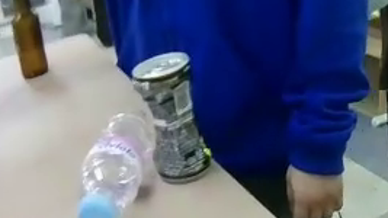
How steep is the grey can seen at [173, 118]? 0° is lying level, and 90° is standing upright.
85°
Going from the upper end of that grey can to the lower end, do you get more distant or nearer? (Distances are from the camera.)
More distant
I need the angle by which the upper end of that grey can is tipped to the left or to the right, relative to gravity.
To the left by 1°
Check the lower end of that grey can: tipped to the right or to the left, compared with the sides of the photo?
To the right
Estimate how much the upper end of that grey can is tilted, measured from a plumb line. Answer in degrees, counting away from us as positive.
-5
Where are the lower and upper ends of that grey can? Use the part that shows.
[187, 181] and [161, 55]
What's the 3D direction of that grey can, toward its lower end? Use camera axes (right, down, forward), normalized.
(0.17, 0.88, 0.44)
